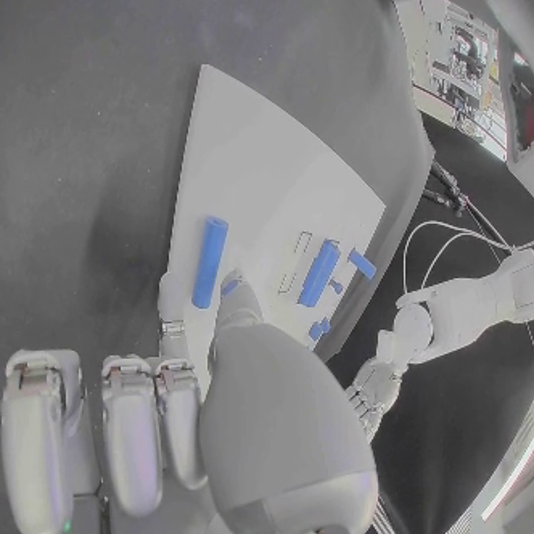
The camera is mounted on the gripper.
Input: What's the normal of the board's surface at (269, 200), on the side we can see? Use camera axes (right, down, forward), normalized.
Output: (0.68, 0.48, -0.56)
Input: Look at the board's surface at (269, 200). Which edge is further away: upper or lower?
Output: Lower
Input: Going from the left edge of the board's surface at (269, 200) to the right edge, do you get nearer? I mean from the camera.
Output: No
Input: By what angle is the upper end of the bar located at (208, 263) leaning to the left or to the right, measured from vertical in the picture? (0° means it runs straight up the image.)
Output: Right by 13°
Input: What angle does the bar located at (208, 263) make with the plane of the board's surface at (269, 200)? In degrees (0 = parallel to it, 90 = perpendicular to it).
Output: 4°
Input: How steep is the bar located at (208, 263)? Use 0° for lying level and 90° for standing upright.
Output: 2°
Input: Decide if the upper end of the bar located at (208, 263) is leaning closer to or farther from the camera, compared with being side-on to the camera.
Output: Closer
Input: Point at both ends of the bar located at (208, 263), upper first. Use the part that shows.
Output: (219, 218) and (198, 308)
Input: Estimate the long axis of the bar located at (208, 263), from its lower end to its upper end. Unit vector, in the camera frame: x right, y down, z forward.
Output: (0.38, -0.84, -0.38)
